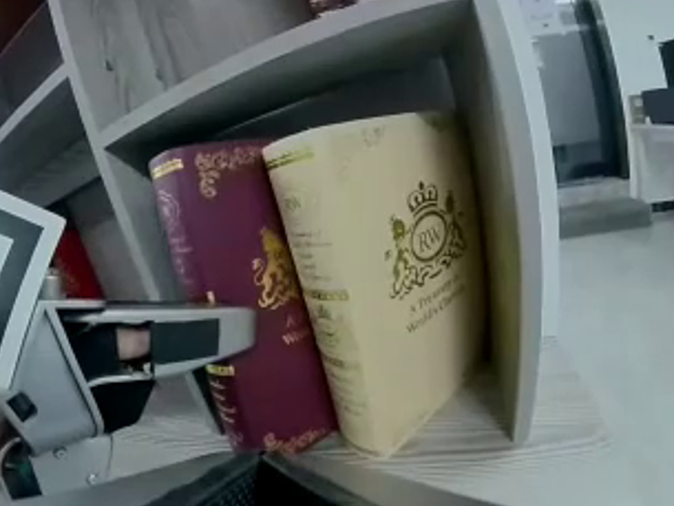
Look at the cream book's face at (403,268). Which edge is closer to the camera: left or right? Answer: left
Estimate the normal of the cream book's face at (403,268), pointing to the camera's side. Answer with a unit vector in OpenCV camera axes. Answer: x=0.62, y=0.06, z=-0.78
